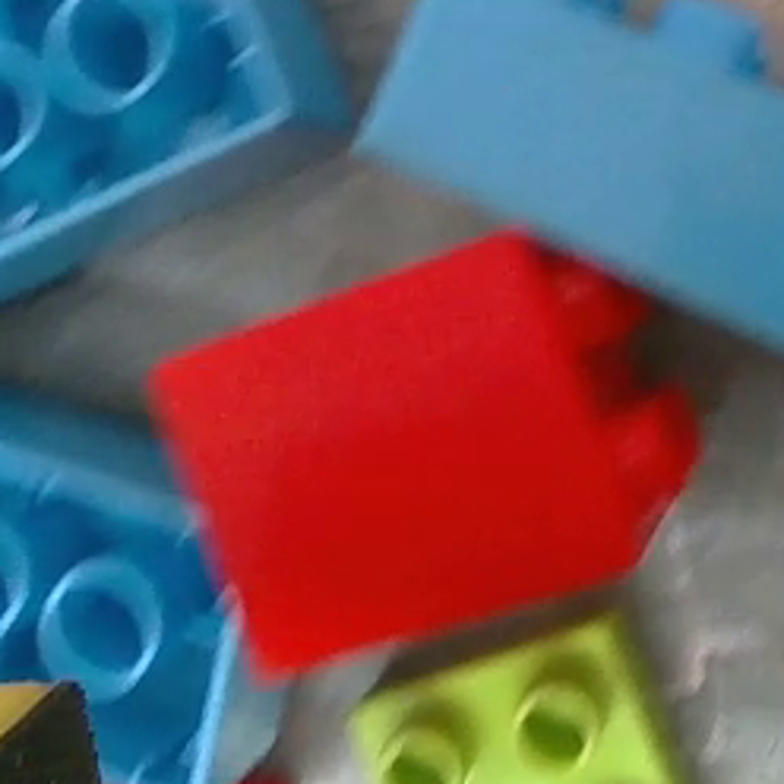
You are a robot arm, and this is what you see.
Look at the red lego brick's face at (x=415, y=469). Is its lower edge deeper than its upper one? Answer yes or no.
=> Yes.
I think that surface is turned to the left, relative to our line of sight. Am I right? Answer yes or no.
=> Yes.
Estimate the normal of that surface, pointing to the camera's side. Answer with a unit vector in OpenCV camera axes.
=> [-0.32, 0.15, -0.94]
